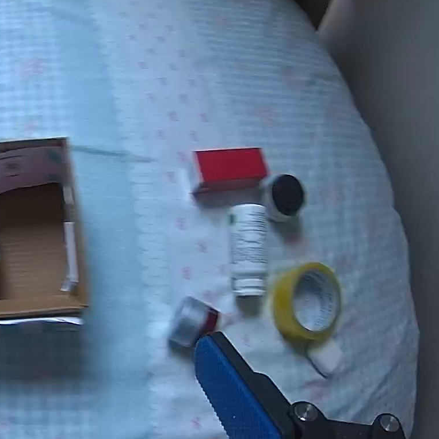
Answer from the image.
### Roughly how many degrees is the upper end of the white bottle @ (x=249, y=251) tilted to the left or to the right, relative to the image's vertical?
left by 1°

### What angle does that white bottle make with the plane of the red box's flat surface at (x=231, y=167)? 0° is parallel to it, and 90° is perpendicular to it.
5°

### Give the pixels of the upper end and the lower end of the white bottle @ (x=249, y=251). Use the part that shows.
(x=247, y=204) and (x=248, y=299)

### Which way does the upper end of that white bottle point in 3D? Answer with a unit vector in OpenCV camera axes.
[-0.04, -0.99, 0.12]

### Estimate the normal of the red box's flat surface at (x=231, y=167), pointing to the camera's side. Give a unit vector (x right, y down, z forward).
[0.40, -0.21, -0.89]

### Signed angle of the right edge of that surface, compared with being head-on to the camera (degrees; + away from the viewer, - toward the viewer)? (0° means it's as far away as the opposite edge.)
27

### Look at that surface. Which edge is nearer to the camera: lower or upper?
lower

